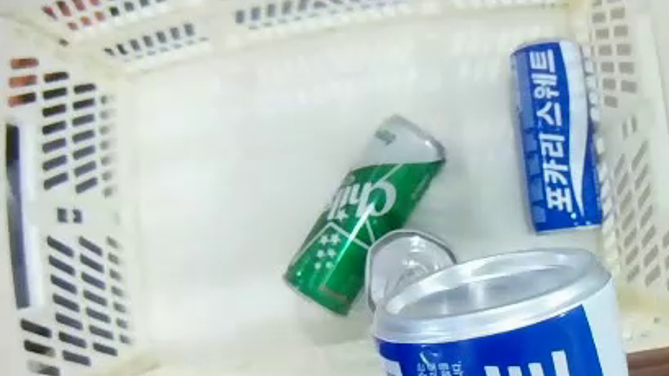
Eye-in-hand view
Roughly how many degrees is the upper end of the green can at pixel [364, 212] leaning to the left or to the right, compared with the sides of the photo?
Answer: Right by 35°
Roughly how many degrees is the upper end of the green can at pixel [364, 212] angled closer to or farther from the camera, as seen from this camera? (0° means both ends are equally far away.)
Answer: Closer by 1°
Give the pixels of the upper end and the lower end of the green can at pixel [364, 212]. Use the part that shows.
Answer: [424, 129] and [307, 298]
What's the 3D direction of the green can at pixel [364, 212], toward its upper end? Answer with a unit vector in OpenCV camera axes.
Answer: [0.57, -0.82, -0.01]
